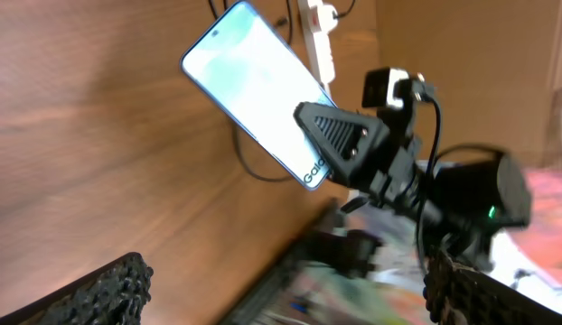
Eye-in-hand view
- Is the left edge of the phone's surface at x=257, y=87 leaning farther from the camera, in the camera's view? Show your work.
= Normal (right, down, forward): [0.40, 0.18, -0.90]
Result: no
